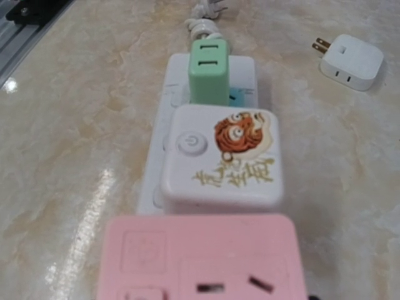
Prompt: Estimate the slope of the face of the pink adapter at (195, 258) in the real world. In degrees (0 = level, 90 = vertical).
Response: 7 degrees

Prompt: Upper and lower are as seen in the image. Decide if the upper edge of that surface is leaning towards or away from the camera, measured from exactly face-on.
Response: Away

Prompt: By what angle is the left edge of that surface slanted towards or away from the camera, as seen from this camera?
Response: Towards by 3 degrees

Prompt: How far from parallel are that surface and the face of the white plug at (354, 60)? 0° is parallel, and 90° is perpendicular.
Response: 8 degrees

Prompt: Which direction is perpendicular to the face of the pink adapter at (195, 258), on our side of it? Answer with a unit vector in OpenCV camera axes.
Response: [0.07, -0.63, -0.77]

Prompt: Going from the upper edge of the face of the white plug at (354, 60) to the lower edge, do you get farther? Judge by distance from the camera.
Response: No

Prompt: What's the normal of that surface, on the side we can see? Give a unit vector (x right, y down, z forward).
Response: [-0.04, -0.57, -0.82]

